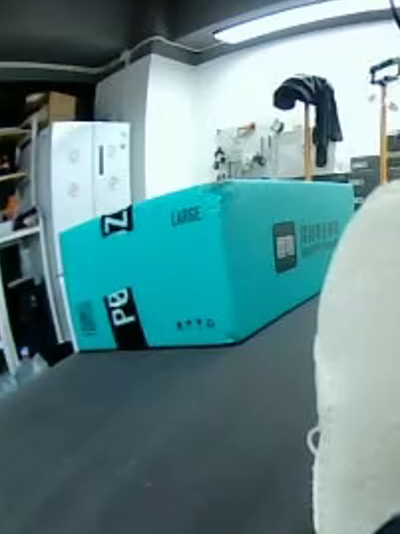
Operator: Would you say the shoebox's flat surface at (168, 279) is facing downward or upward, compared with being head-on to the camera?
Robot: Down.
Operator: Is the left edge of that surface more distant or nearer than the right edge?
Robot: More distant.
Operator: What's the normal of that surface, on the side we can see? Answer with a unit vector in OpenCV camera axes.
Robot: (-0.58, 0.19, -0.79)
